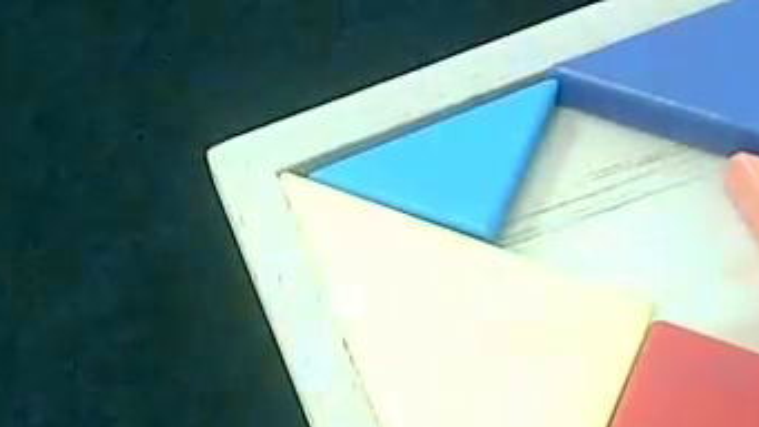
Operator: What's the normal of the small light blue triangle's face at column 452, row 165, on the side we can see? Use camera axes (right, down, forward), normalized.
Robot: x=-0.01, y=-0.55, z=-0.83
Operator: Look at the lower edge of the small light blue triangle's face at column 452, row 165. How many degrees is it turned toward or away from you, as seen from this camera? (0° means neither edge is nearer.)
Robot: 36° toward
